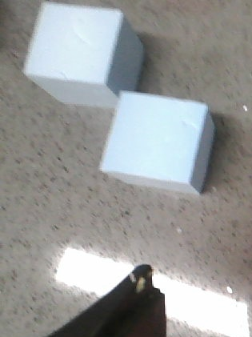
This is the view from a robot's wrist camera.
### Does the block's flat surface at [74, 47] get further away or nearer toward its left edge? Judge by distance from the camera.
Further away.

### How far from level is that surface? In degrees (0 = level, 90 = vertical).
1 deg.

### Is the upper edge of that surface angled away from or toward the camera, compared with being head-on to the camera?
Away from the camera.

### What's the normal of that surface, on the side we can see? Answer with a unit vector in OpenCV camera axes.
[-0.31, -0.22, -0.92]

